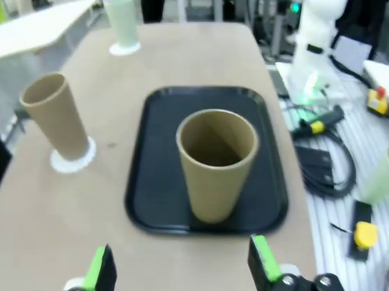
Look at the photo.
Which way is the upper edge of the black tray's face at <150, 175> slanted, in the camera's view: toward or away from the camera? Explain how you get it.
Normal (right, down, forward): (-0.01, -0.64, -0.77)
Result: Away
